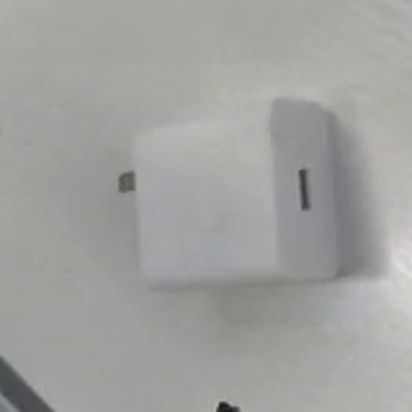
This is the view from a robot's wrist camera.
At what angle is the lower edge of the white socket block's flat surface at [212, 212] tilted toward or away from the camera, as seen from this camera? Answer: toward by 1 degree
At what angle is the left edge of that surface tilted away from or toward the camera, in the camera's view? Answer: away by 39 degrees
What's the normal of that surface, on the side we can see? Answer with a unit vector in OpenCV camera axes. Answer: [-0.63, -0.02, -0.78]
